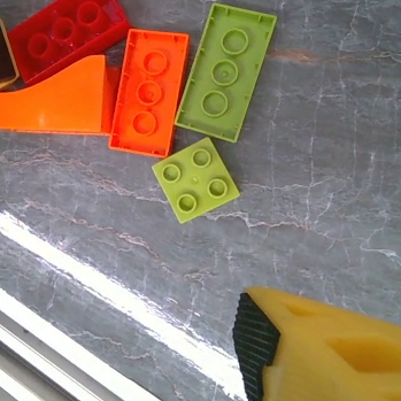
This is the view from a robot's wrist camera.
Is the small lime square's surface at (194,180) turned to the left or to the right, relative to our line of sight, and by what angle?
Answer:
6° to the left
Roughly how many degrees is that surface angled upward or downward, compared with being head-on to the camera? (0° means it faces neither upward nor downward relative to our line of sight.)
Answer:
2° downward
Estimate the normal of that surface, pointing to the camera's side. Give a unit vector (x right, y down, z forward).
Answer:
[-0.09, 0.08, -0.99]
